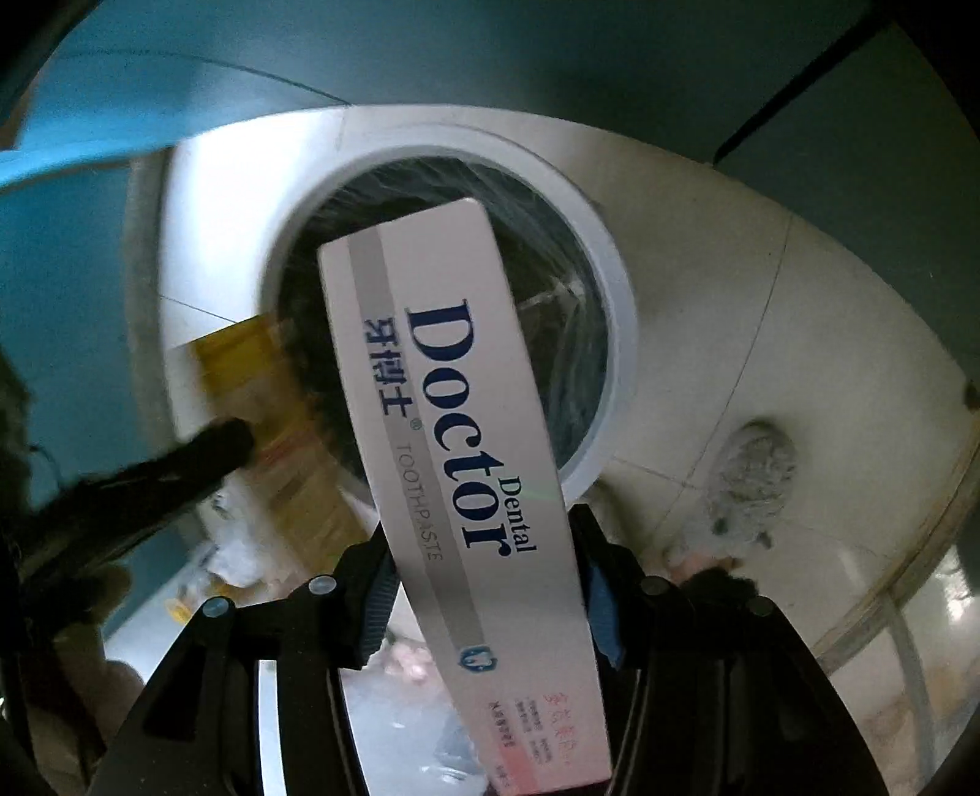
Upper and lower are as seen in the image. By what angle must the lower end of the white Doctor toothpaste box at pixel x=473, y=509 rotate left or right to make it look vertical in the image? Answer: Turn it left by 15°.
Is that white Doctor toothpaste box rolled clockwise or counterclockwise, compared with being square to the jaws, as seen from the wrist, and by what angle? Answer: Counterclockwise by 14°.
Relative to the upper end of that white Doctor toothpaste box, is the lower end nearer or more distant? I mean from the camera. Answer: More distant.
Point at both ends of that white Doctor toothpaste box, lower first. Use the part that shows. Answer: x=560, y=794 and x=402, y=211
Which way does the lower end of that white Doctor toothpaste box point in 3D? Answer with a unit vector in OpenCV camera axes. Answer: [0.23, 0.97, 0.07]
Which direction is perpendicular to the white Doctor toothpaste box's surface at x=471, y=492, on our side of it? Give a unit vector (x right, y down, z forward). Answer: [-0.04, 0.09, -1.00]
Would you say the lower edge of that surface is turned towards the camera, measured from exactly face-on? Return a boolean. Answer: False
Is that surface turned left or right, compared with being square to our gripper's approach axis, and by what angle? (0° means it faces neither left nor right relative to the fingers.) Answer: Left by 2°.
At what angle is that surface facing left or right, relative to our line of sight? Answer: Left by 5°.
